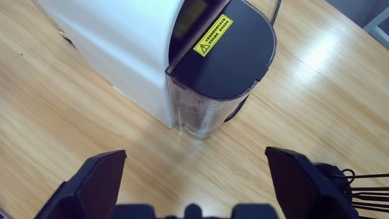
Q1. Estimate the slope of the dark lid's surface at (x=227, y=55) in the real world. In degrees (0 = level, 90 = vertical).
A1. 1°

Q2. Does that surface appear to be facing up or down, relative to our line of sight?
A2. up

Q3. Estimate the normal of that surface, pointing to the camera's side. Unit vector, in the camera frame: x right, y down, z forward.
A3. x=0.06, y=-0.37, z=-0.93

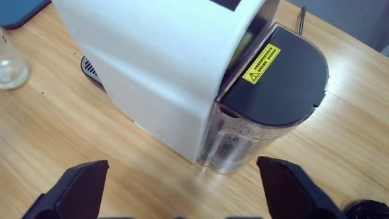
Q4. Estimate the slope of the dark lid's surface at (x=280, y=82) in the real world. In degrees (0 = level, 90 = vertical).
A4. 1°

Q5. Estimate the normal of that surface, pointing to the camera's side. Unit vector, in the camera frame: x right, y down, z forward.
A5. x=0.06, y=-0.53, z=-0.84

